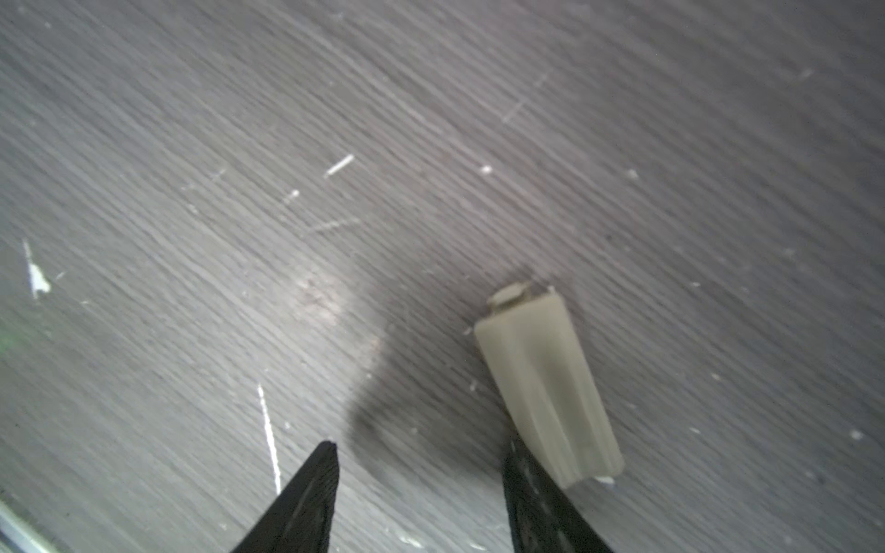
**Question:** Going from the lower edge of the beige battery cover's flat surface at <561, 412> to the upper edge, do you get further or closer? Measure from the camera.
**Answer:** closer

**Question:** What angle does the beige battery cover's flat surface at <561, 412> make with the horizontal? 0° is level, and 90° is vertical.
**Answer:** 3 degrees

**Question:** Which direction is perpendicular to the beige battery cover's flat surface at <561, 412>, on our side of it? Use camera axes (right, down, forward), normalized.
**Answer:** x=-0.04, y=0.17, z=-0.98

